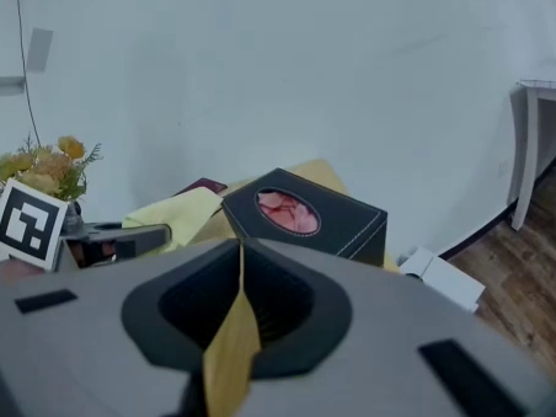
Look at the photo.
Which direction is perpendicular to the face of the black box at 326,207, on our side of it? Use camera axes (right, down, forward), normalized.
x=-0.27, y=-0.76, z=-0.60
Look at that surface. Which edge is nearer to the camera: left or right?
The right edge
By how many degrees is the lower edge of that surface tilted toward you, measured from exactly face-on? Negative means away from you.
49
